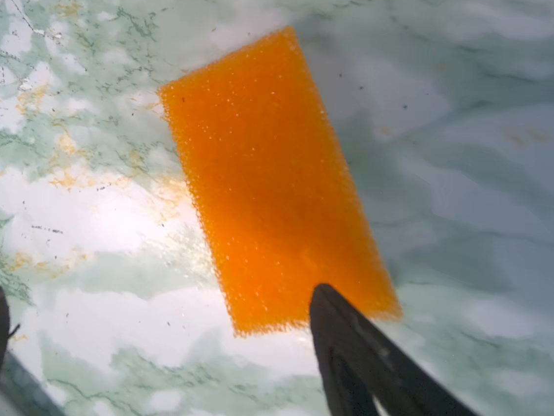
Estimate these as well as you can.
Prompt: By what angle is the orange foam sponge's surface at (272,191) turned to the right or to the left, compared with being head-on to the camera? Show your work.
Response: Normal (right, down, forward): (-0.12, 0.23, -0.97)
Result: 8° to the left

